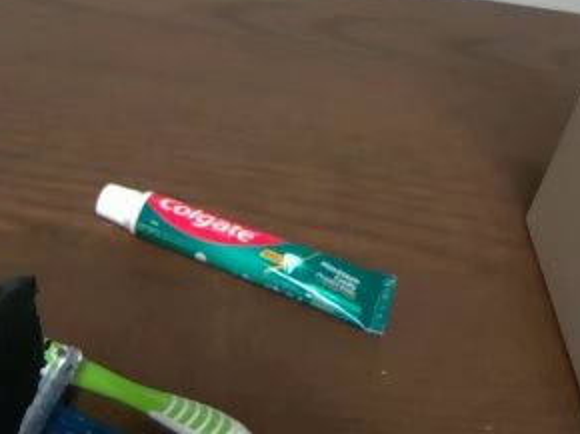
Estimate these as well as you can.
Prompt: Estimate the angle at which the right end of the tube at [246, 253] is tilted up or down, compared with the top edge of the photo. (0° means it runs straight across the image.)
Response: Down by 21 deg

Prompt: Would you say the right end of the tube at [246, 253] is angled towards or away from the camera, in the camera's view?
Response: Towards the camera

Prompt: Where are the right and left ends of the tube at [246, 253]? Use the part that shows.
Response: [391, 307] and [99, 197]

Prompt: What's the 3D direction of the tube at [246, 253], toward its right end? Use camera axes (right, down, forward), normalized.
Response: (0.93, 0.35, -0.10)

